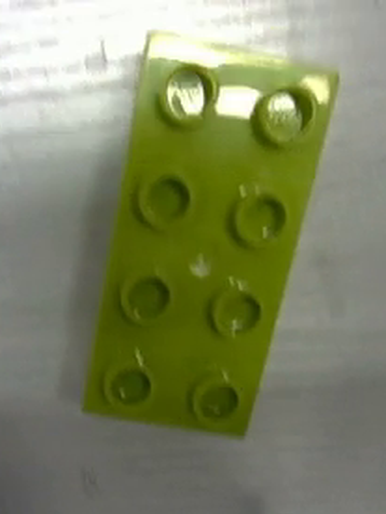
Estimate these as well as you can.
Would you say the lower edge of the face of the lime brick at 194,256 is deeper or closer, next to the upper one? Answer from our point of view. Deeper.
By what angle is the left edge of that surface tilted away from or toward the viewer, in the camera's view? 7 degrees toward the viewer.
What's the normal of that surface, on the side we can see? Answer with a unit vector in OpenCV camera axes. (0.11, 0.14, -0.98)
